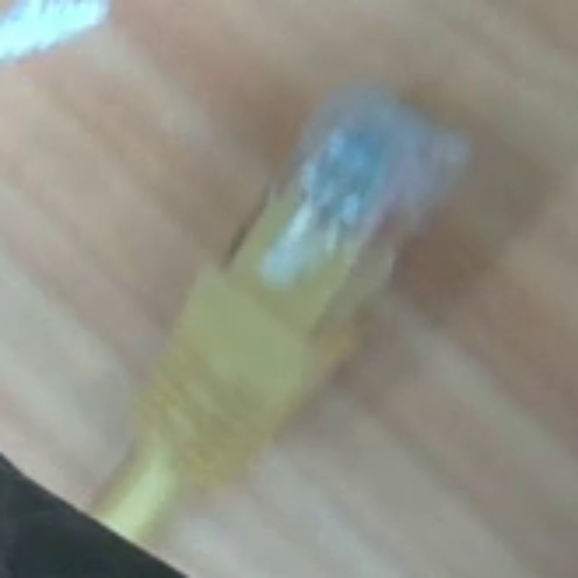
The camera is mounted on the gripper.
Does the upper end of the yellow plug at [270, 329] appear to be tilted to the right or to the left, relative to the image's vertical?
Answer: Right.
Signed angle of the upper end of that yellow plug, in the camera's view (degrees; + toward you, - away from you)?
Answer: 34
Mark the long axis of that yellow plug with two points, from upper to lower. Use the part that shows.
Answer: [416, 109] and [130, 539]
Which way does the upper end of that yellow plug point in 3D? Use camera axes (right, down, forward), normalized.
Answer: x=0.45, y=-0.72, z=-0.53
